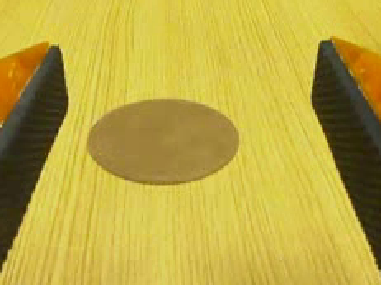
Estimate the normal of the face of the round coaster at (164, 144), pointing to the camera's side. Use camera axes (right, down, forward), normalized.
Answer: [-0.01, -0.67, -0.74]
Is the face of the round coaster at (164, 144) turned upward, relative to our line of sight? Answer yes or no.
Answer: yes
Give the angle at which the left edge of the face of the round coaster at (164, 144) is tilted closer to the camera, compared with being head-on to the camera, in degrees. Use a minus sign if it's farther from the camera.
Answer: -3
